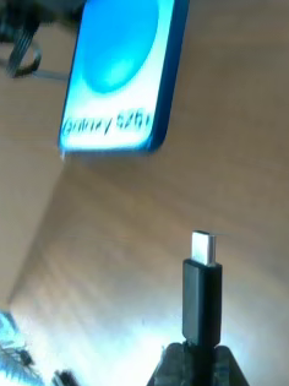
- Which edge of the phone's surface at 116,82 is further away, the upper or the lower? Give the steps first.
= Normal (right, down, forward): x=-0.68, y=-0.20, z=-0.70
Result: upper
